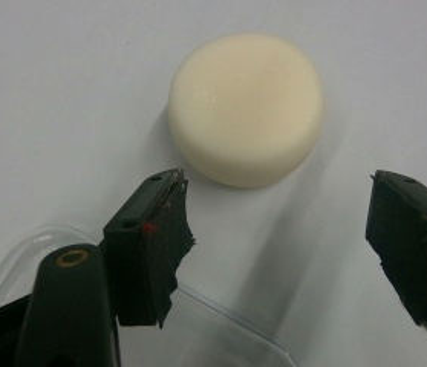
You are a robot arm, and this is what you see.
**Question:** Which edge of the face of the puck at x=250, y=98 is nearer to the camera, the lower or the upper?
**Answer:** the lower edge

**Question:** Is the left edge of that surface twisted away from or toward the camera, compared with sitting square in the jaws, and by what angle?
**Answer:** 1 degree toward the camera

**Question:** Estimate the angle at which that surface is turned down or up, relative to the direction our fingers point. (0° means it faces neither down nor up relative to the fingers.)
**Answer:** 34 degrees up

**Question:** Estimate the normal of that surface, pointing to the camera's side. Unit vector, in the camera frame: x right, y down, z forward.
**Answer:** (-0.08, -0.27, -0.96)

